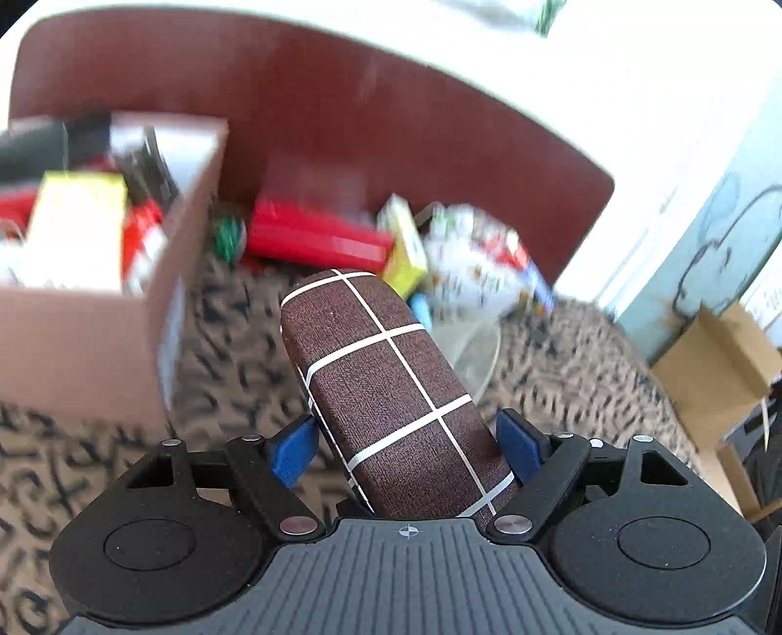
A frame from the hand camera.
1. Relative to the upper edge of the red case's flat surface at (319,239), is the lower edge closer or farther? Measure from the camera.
farther
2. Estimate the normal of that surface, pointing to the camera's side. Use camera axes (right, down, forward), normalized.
[0.31, 0.38, -0.87]
